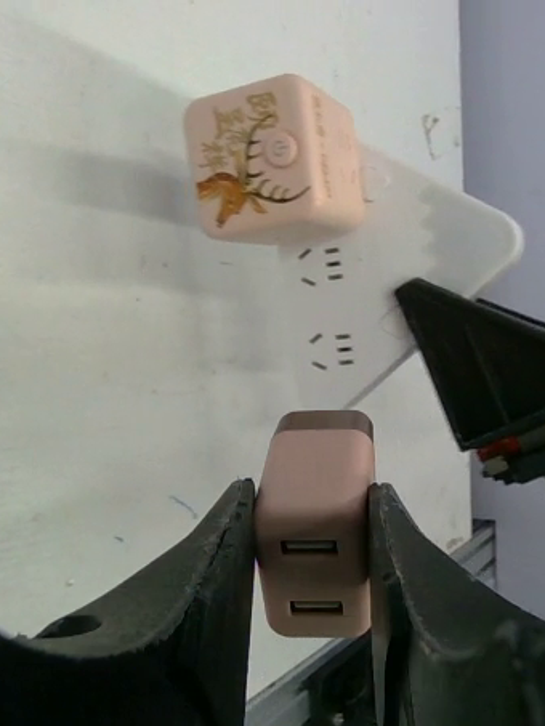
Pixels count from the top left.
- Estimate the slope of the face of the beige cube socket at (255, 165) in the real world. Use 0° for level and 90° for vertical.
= 77 deg
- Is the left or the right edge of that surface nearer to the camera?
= Right
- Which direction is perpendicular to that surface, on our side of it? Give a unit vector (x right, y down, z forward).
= x=-0.42, y=0.12, z=-0.90
